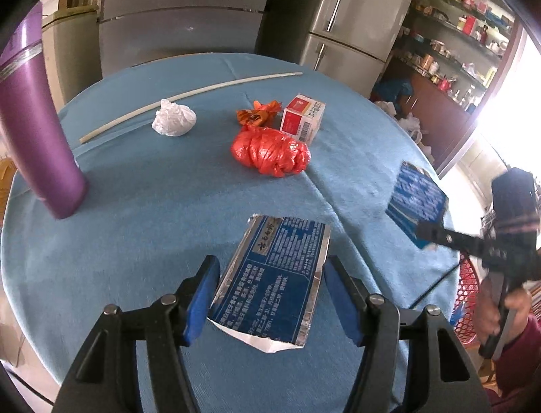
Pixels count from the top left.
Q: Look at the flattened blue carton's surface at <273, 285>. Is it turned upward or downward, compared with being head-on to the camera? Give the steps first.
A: Normal (right, down, forward): (0.01, -0.73, -0.69)
Result: up
